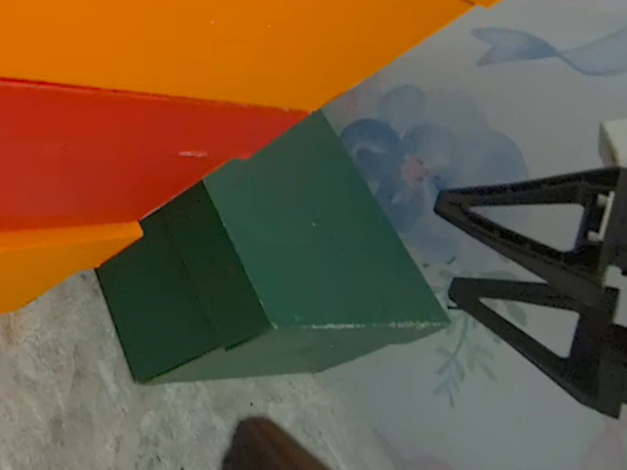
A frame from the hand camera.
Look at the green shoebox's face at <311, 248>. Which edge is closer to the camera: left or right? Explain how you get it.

Normal (right, down, forward): (0.78, -0.47, -0.40)
Result: left

